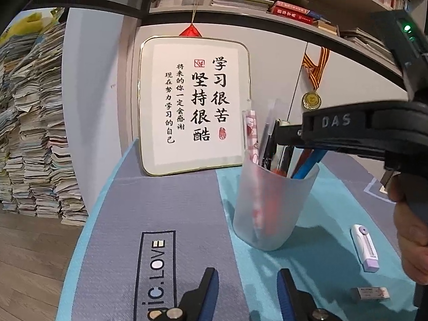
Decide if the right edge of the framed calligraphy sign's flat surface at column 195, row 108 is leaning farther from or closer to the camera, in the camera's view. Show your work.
Normal (right, down, forward): (0.34, 0.03, -0.94)
Result: Farther from the camera

